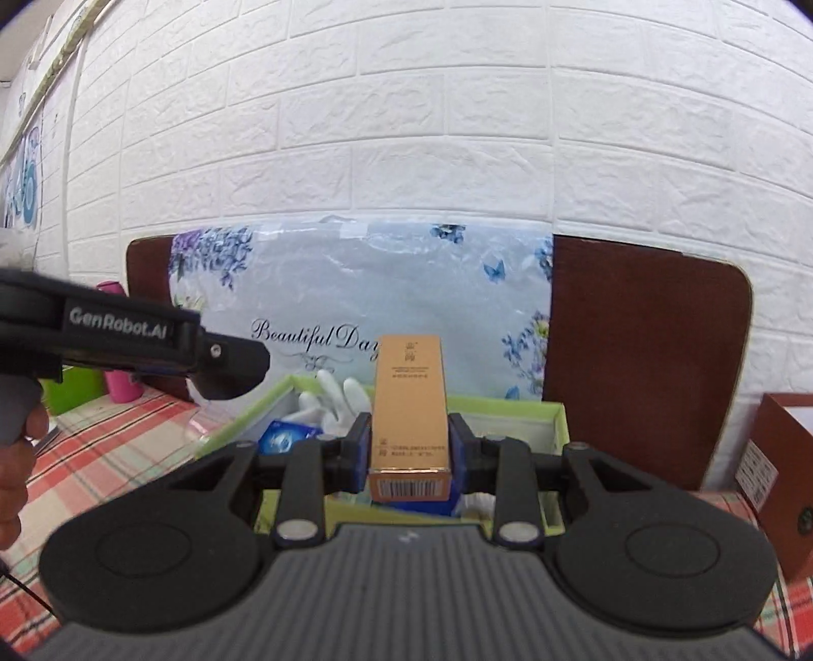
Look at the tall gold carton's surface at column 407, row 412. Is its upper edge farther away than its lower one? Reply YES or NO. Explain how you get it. Normal (right, down, forward): x=-0.03, y=-0.78, z=-0.63
Result: YES
